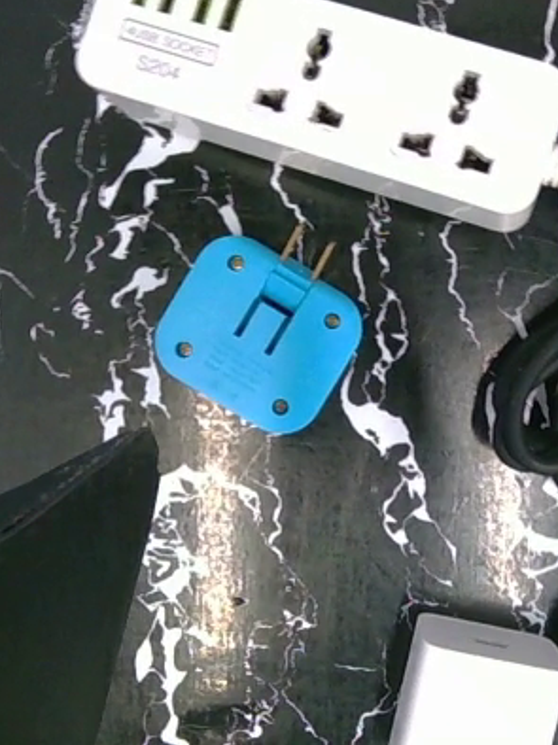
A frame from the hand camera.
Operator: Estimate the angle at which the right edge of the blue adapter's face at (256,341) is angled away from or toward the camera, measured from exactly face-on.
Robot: 8 degrees toward the camera
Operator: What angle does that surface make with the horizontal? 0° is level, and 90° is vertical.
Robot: 1 degree
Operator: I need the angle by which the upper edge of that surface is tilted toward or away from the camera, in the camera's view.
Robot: 1 degree toward the camera
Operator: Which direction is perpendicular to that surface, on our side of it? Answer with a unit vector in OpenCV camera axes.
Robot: [-0.11, 0.06, -0.99]
